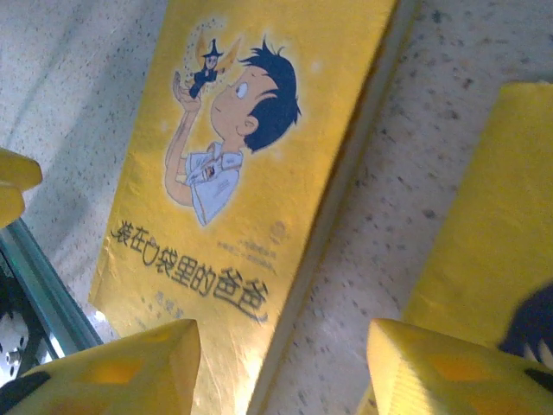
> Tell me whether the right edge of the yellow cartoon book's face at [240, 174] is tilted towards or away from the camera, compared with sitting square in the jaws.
towards
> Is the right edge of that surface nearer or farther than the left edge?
nearer
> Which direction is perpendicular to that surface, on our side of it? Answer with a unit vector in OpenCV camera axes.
[-0.61, -0.07, -0.79]
